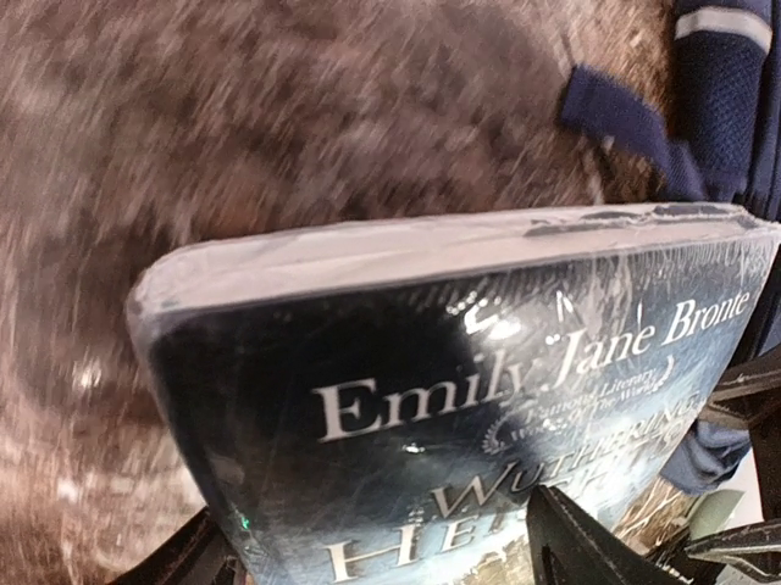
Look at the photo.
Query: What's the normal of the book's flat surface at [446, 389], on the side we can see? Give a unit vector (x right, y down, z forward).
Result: x=0.30, y=0.46, z=-0.84
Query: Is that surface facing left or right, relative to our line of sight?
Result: right
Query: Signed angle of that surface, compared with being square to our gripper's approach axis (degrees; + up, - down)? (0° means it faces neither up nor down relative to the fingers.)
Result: -5
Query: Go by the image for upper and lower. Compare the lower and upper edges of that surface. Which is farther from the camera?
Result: lower
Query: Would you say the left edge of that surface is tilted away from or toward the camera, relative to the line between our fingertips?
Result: toward
